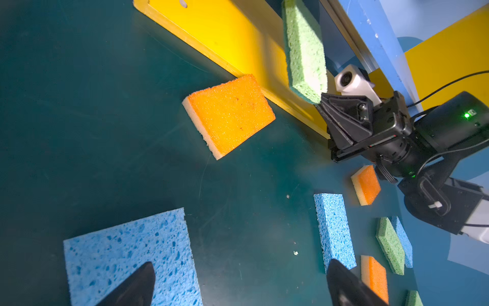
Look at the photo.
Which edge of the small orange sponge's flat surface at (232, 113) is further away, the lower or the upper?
Upper.
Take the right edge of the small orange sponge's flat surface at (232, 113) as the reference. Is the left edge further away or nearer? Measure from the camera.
Nearer.
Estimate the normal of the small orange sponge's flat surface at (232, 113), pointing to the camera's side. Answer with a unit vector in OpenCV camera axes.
(0.61, -0.26, -0.75)
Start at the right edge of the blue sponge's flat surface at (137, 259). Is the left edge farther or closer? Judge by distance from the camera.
Closer.
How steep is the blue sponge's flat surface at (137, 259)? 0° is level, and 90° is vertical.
2 deg.
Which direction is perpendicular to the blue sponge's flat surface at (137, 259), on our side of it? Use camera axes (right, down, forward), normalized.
(0.62, -0.29, -0.73)
